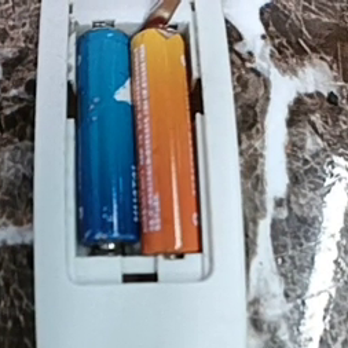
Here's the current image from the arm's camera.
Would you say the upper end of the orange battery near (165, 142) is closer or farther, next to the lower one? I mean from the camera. Farther
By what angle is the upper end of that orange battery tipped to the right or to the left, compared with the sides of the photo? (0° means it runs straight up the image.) To the left by 3°
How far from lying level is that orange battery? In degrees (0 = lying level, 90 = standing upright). 2°
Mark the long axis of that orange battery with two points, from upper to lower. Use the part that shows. (158, 28) and (170, 255)
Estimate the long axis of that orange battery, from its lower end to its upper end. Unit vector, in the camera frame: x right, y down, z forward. (-0.04, -0.96, 0.28)
